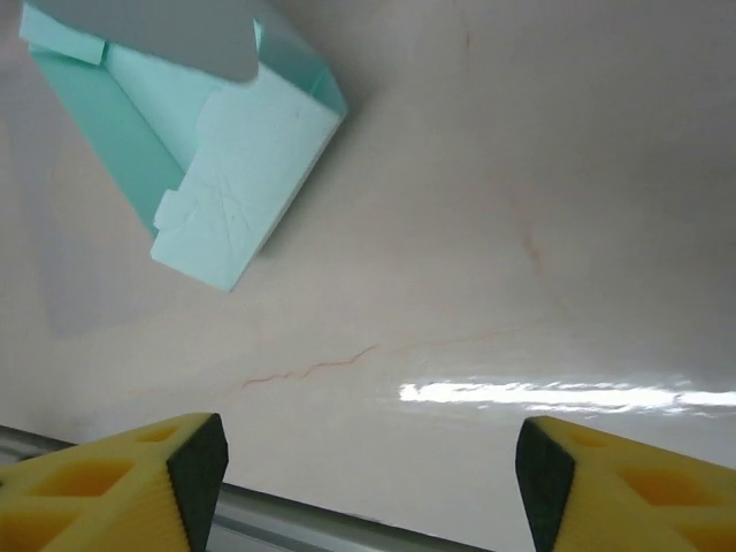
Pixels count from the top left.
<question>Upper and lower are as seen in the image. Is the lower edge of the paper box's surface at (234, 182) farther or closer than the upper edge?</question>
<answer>Farther.</answer>
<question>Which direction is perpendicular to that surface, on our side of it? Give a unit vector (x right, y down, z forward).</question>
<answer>(0.11, 0.60, -0.79)</answer>
